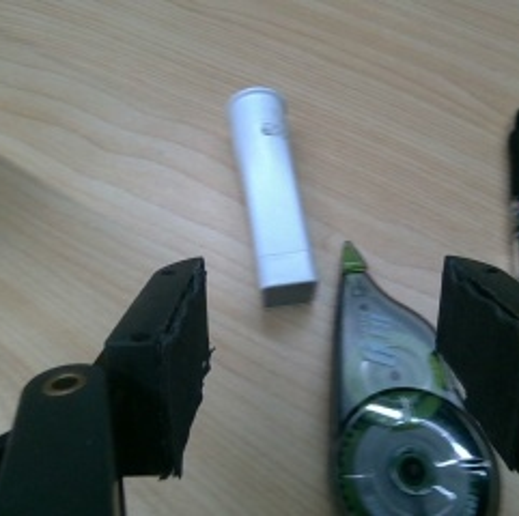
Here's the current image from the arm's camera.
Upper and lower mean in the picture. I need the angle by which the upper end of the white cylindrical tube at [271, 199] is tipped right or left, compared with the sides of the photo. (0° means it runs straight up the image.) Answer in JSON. {"direction": "left", "degrees": 11}
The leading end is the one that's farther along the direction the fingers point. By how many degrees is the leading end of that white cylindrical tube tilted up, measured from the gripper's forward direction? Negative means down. 45
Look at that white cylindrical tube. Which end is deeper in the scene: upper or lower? the upper end
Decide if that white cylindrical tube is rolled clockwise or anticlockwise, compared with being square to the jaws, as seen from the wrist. anticlockwise
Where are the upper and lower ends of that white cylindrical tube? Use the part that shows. [249, 88] and [292, 304]
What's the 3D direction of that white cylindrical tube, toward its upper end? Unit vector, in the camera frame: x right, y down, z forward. (-0.15, -0.88, 0.45)
